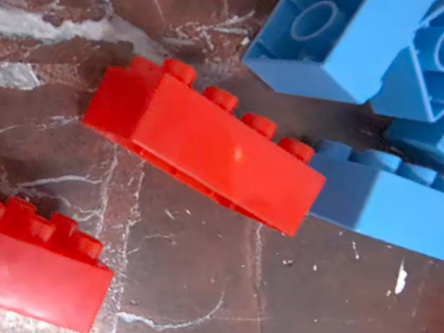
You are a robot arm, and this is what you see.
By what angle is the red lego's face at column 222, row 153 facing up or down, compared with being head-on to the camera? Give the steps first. Normal (right, down, forward): [0.58, 0.27, -0.77]
Result: Down by 18 degrees.
